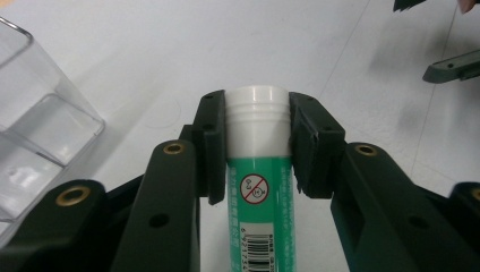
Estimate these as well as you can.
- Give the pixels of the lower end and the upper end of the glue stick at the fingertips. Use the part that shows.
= (262, 271) and (256, 86)
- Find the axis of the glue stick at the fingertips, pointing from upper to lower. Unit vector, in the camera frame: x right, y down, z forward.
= x=0.02, y=0.98, z=-0.20
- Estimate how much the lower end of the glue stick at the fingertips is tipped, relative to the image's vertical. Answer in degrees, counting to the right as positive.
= 2
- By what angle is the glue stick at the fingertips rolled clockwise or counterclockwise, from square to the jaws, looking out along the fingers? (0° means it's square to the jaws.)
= Counterclockwise by 1 deg
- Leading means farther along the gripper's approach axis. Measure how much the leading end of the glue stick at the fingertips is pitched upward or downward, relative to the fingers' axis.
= Upward by 61 deg
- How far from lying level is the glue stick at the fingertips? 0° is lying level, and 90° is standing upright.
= 14 deg
